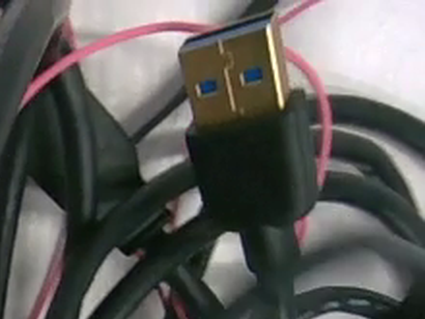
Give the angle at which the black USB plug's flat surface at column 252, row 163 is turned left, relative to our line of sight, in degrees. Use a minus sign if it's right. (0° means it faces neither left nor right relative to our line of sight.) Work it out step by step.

Normal (right, down, forward): [-0.14, 0.38, -0.91]
Result: 7

